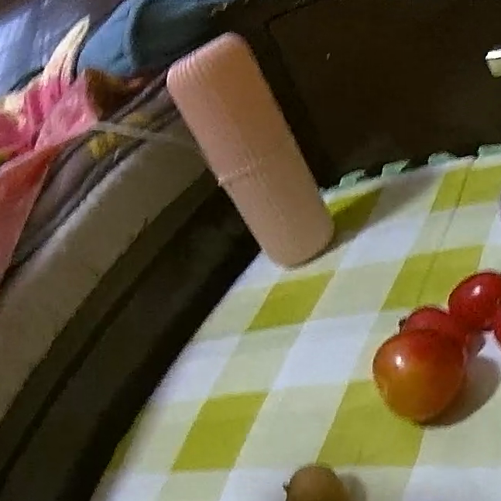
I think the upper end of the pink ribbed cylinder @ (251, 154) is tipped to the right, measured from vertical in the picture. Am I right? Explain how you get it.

Ends: upper (191, 52); lower (314, 259)
Result: no

